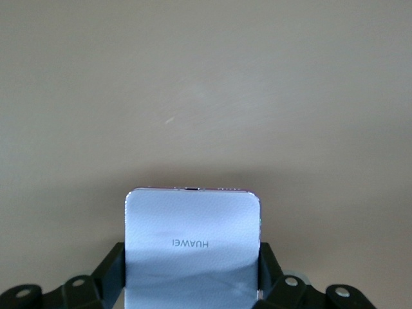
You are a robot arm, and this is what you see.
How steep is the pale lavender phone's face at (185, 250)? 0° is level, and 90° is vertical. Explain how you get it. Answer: Normal (right, down, forward): (-0.05, 0.01, -1.00)
Up: (0.02, 0.06, -1.00)
Result: 5 degrees
